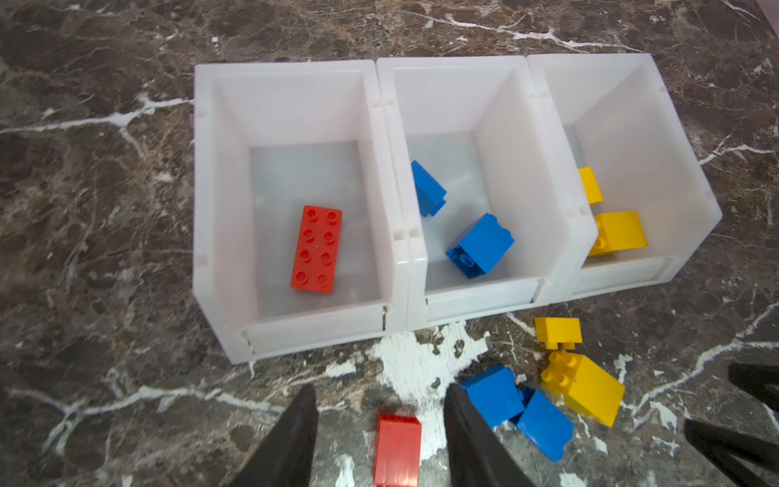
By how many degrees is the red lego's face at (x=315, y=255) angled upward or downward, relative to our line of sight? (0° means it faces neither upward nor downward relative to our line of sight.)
Up by 12°.
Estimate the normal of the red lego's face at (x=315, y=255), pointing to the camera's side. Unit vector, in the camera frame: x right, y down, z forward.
[0.16, -0.24, -0.96]
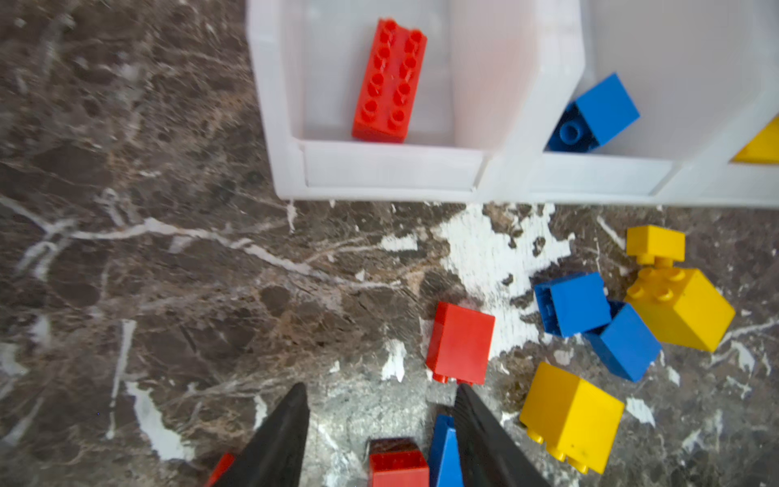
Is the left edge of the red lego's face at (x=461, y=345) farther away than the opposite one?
No.
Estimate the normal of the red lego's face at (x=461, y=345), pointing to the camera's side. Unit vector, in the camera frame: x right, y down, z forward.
[0.20, -0.08, -0.98]
